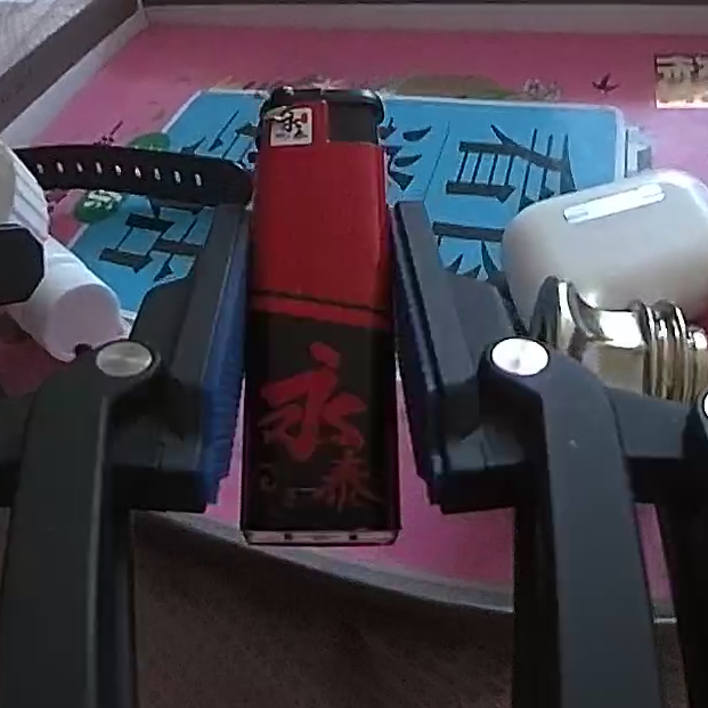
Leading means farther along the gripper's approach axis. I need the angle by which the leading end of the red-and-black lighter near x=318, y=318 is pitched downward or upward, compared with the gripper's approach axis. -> upward by 37 degrees
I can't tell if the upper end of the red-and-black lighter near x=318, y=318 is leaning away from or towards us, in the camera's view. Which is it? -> away from us
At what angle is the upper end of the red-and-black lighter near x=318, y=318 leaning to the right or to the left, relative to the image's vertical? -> to the right by 1 degree
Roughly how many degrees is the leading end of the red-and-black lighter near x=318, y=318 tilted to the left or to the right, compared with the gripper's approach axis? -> to the right by 1 degree
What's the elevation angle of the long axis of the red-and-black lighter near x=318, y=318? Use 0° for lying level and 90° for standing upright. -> 18 degrees
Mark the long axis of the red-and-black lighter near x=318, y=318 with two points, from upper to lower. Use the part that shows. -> x=322, y=88 and x=315, y=544
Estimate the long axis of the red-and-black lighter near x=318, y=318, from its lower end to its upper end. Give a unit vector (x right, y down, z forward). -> (-0.01, -0.97, 0.23)
